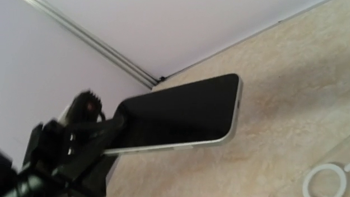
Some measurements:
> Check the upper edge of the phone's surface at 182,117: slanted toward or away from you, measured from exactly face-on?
Away.
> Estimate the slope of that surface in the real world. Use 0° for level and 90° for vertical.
16 deg.
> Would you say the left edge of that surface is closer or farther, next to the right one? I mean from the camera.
Farther.
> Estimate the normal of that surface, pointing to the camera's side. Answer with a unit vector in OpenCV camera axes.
x=-0.54, y=-0.63, z=-0.55
